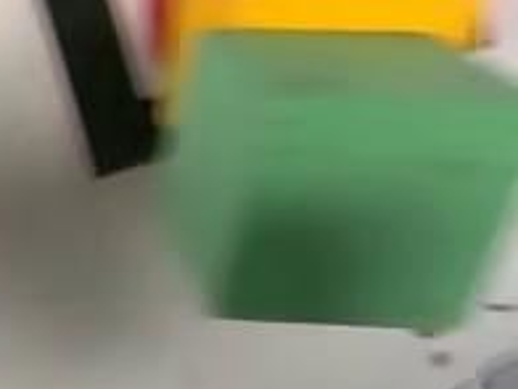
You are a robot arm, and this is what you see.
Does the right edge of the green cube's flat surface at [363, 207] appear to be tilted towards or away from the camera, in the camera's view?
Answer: away
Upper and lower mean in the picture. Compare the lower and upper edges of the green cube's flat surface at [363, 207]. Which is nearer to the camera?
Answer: upper
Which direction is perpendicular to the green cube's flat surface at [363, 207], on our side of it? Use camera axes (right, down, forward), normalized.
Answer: [0.23, 0.41, -0.88]
